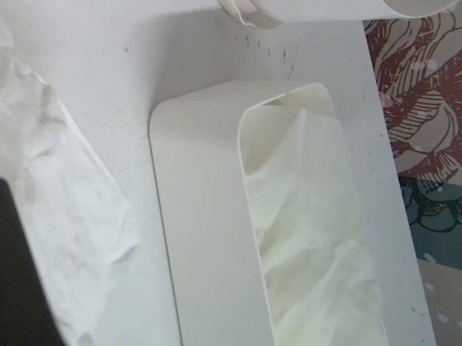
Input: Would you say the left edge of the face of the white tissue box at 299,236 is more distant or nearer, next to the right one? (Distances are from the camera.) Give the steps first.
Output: Normal (right, down, forward): (0.60, 0.10, -0.79)
Result: Nearer
